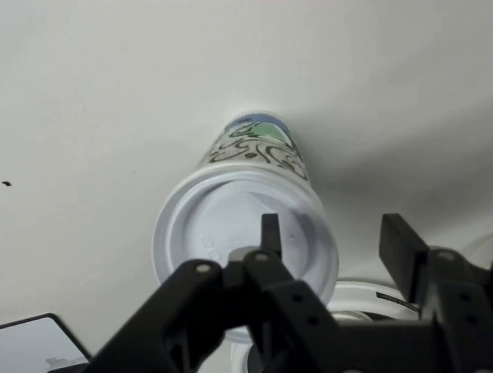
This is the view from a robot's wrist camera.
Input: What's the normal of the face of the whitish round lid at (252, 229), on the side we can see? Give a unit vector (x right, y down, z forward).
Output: (-0.20, 0.33, -0.92)
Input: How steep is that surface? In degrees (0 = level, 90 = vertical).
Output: 13°
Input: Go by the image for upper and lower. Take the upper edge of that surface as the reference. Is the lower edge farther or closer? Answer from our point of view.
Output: farther
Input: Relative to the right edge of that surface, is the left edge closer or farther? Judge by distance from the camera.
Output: farther
